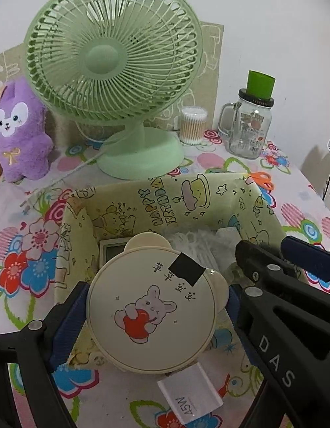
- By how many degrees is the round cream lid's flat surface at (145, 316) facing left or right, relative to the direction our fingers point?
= 2° right
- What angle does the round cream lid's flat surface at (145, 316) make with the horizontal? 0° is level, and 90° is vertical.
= 10°
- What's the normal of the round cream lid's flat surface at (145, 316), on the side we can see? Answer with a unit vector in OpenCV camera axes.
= [0.08, -0.51, -0.86]
